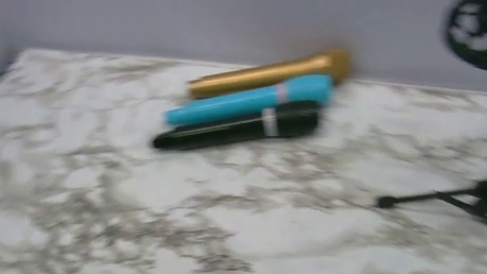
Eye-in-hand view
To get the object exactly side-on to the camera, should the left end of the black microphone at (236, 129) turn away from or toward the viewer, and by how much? Turn it 8° toward the viewer
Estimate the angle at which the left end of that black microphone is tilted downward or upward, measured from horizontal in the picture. 10° down
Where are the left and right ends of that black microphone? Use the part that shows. (152, 144) and (320, 114)
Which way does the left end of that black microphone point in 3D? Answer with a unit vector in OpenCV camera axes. (-0.98, 0.16, 0.12)
